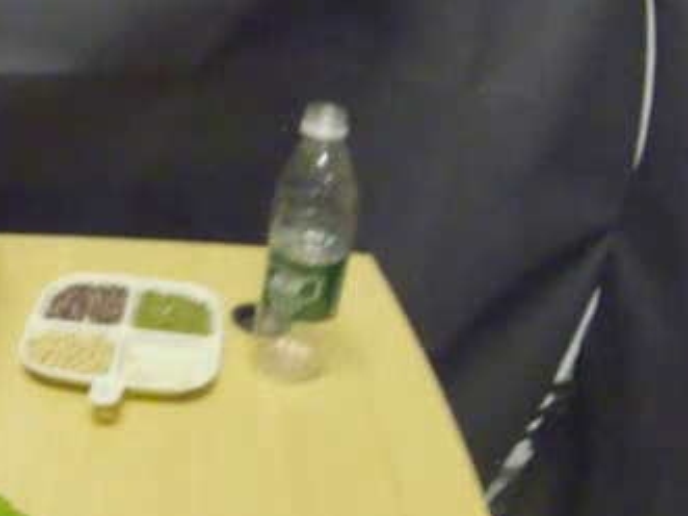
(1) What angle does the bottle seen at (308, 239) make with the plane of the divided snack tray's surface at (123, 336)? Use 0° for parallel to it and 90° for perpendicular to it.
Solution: 81 degrees
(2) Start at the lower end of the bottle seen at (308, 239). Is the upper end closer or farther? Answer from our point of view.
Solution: closer
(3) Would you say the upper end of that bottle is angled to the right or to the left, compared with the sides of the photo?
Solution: to the right
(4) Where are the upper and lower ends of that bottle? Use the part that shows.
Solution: (328, 102) and (276, 375)
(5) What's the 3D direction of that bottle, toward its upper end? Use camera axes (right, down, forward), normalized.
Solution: (0.22, -0.94, -0.27)
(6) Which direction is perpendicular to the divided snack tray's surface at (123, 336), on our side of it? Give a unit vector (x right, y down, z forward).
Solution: (0.23, -0.88, -0.42)
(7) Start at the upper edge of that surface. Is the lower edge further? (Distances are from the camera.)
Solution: no
